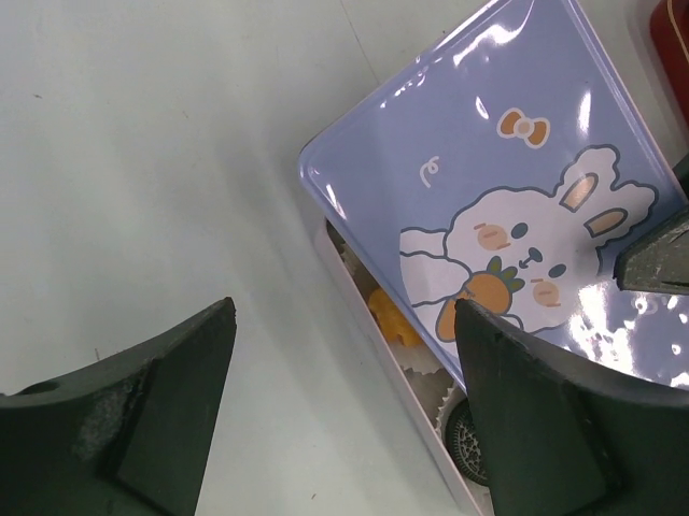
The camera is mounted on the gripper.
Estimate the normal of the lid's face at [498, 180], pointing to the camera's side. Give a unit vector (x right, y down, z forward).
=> (-0.05, 0.32, -0.95)
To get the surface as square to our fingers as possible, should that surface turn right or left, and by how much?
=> Turn it right by 3°
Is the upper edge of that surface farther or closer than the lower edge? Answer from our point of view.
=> Closer
